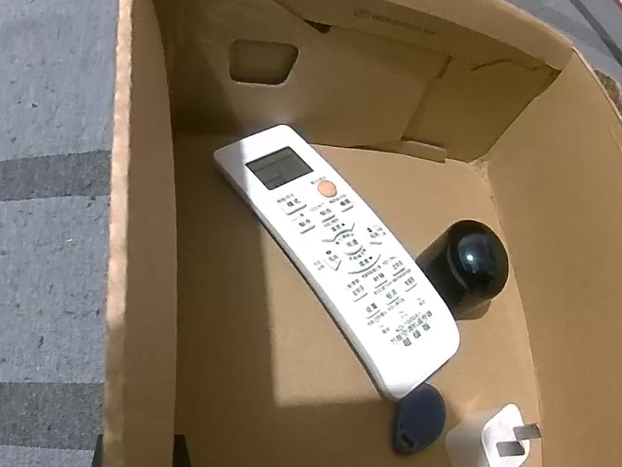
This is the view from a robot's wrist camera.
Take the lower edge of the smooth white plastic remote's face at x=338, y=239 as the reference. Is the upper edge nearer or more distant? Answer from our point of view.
More distant.
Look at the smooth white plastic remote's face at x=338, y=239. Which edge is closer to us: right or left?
The left edge.
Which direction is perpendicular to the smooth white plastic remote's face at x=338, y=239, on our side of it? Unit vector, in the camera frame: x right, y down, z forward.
[0.23, -0.54, -0.81]
